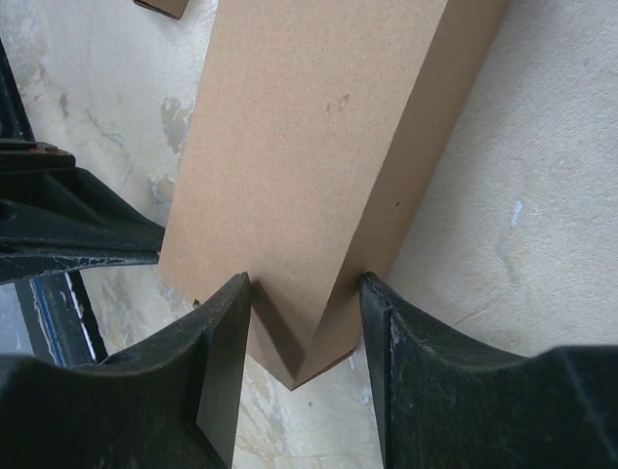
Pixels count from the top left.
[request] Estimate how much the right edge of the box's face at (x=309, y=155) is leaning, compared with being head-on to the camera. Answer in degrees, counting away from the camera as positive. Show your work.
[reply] Normal (right, down, forward): (-0.56, 0.08, -0.82)
Result: -34
